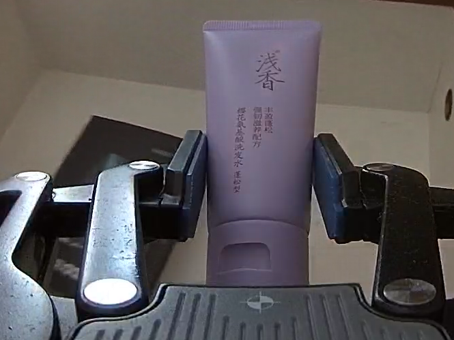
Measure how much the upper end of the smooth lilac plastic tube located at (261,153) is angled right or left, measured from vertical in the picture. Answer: Right by 2 degrees.
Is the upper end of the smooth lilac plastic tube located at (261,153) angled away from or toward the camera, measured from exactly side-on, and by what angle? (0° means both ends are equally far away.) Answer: Toward by 7 degrees.
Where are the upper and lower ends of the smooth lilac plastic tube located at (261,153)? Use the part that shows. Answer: (265,20) and (257,286)
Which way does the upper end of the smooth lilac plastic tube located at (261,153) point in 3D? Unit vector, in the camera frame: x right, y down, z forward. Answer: (0.03, -0.99, -0.15)
